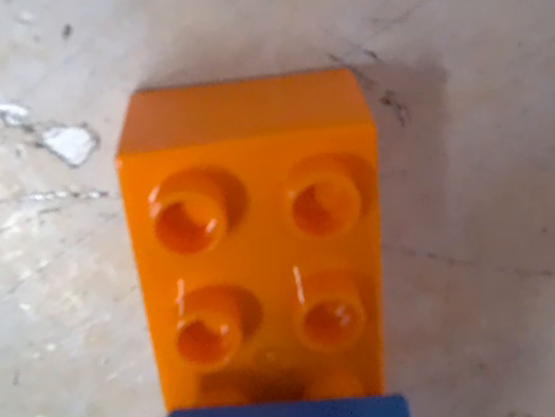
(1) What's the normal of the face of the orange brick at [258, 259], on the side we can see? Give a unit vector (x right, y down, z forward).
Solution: [0.11, 0.45, -0.89]
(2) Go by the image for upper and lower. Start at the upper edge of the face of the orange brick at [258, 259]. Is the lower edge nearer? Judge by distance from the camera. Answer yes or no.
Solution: No.
